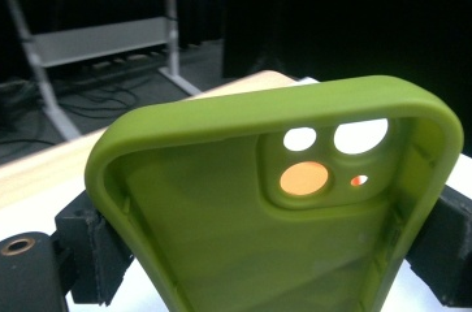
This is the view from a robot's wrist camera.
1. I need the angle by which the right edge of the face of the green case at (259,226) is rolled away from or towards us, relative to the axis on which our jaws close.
4 degrees away from us
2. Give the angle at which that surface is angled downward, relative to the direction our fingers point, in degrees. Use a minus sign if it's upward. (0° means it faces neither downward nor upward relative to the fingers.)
13
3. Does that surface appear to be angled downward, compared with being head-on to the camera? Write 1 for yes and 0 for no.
1
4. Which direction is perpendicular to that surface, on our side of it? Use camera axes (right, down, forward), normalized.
x=0.07, y=0.51, z=-0.86
